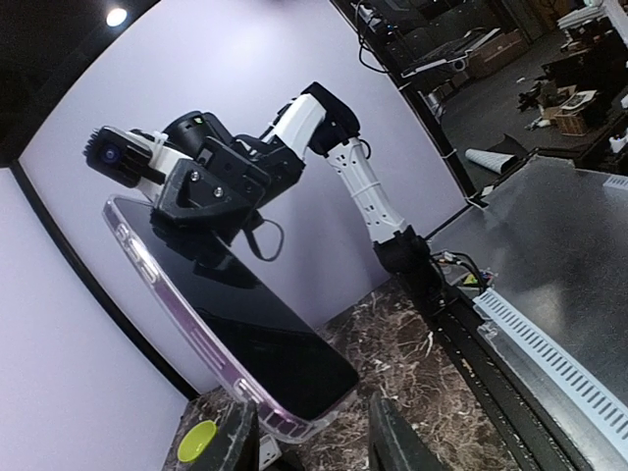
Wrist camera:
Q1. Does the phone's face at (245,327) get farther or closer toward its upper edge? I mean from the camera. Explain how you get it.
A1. Normal (right, down, forward): [0.57, -0.81, -0.10]
Result: Farther.

